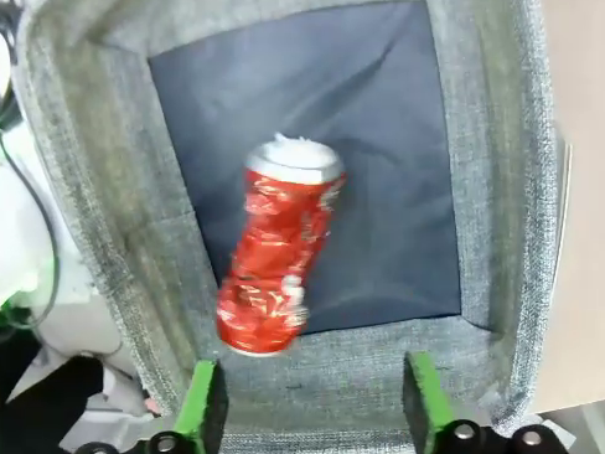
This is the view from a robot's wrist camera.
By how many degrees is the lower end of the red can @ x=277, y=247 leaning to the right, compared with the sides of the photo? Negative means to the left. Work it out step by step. Ends: lower x=251, y=355; upper x=303, y=139
Result: -14
